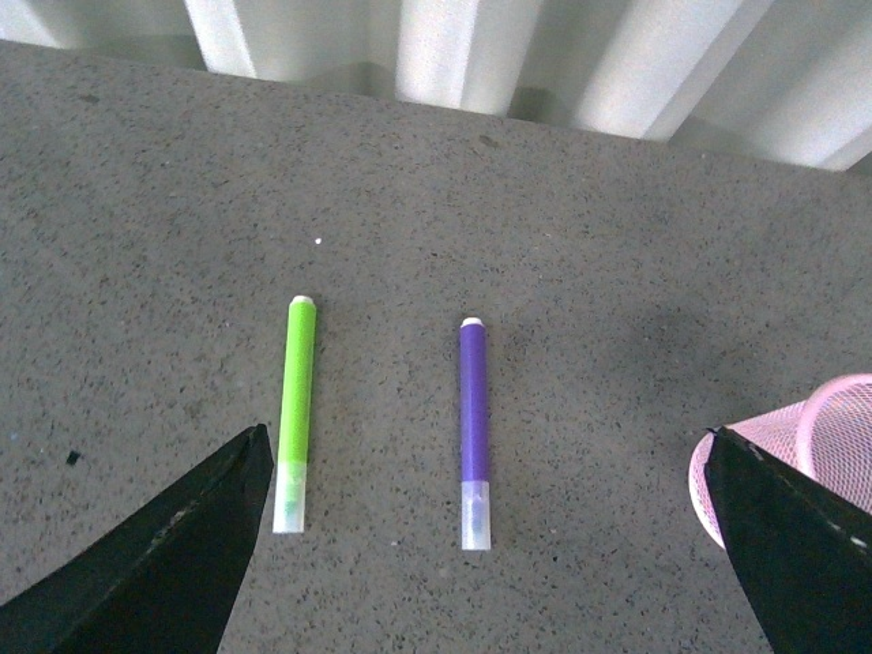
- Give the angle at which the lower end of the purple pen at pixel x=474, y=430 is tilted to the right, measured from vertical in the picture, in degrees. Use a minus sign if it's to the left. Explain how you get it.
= Ends: lower x=475, y=549; upper x=472, y=318
Result: 1
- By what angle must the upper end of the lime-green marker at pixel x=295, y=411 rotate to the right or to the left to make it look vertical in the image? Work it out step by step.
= Ends: upper x=302, y=296; lower x=288, y=533
Result: Turn it 3° to the left
